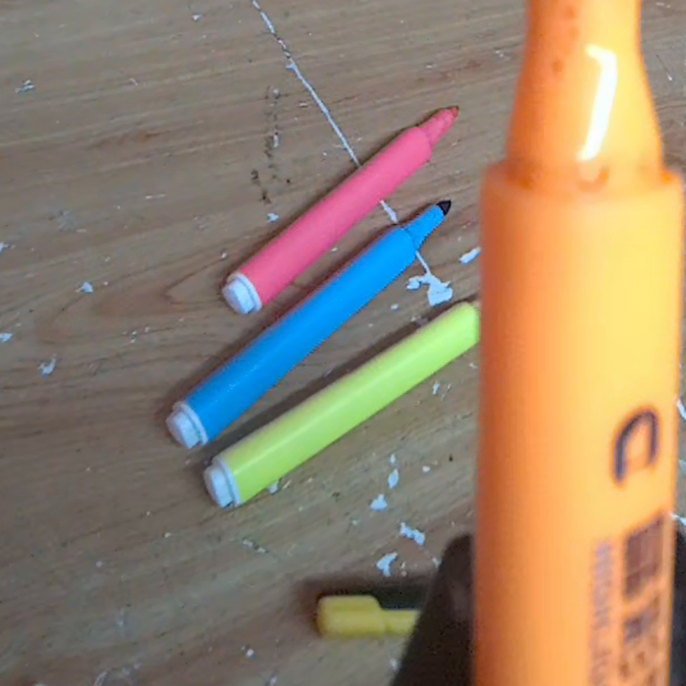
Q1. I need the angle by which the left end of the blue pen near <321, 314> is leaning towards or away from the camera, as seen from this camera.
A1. Towards the camera by 23°.

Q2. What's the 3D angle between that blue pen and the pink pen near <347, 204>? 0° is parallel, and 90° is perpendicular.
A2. 3°.

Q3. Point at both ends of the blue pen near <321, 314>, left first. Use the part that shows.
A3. <175, 440> and <449, 203>

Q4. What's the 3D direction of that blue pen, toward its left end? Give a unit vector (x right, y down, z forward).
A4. x=-0.71, y=0.59, z=-0.38

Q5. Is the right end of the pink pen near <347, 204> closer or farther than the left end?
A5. Farther.

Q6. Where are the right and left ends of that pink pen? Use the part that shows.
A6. <456, 109> and <230, 306>

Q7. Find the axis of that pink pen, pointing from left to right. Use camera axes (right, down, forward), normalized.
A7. x=0.67, y=-0.63, z=0.39

